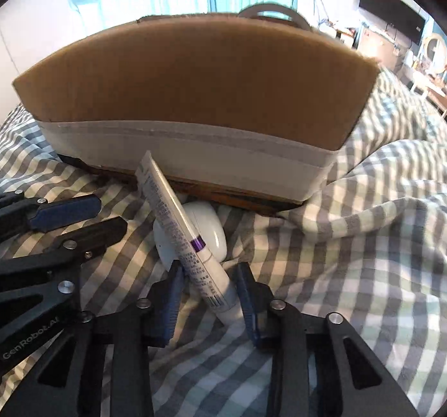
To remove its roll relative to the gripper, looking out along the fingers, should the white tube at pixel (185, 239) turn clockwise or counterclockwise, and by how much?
turn it clockwise by 31°
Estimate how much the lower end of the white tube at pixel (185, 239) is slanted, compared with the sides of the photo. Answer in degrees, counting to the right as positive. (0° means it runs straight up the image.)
31
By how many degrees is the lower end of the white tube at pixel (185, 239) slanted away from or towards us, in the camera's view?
away from us by 7°
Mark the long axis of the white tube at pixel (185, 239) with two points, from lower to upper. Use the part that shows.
(237, 320) and (138, 156)
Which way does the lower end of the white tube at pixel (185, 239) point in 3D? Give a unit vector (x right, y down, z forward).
[0.50, 0.87, 0.05]
